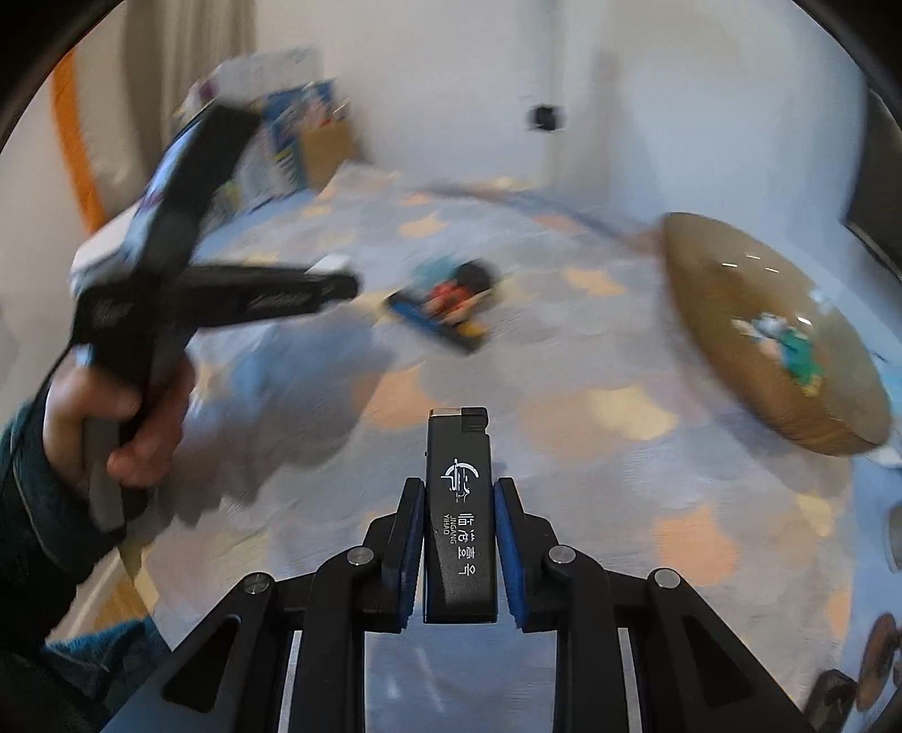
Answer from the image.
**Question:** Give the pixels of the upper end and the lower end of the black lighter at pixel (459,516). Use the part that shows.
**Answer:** (460,407) and (458,624)

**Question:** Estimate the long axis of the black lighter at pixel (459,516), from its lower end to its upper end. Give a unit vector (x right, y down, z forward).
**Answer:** x=0.02, y=-0.71, z=0.71

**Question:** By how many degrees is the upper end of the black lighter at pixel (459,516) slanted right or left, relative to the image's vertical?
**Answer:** 1 degree right

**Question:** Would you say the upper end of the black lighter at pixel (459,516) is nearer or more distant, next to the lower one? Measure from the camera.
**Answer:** more distant

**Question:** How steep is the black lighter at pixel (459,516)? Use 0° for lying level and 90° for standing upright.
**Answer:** 0 degrees

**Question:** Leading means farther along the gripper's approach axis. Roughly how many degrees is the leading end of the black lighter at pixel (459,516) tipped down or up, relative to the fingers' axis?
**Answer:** 35 degrees up

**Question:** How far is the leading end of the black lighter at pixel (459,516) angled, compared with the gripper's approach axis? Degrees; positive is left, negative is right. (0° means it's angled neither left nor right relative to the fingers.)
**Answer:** -1

